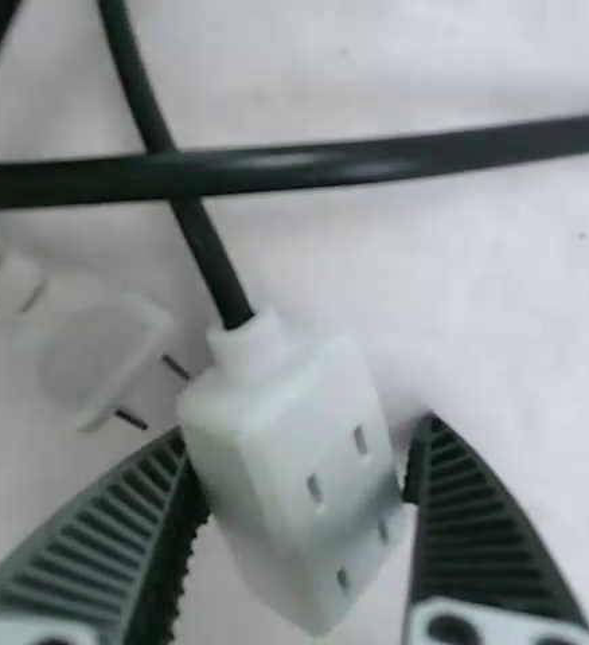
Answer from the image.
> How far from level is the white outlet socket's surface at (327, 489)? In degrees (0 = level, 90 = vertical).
45°
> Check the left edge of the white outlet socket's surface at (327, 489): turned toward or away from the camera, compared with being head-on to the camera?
toward
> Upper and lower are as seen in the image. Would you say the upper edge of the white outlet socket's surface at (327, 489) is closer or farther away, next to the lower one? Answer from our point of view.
closer
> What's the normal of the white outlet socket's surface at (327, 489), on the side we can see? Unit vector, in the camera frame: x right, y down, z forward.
(0.64, 0.13, -0.75)
